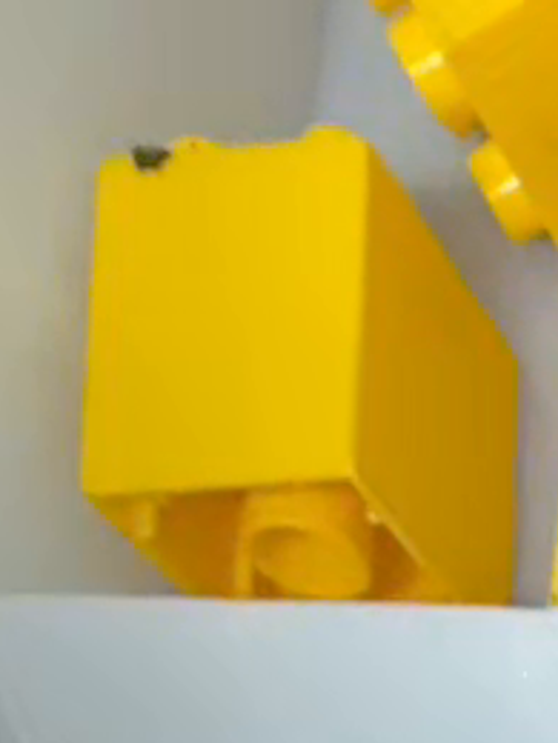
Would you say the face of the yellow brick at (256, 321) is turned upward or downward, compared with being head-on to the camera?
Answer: up
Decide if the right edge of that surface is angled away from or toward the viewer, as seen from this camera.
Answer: toward
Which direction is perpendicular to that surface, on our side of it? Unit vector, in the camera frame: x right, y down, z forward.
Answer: [-0.50, -0.56, -0.66]
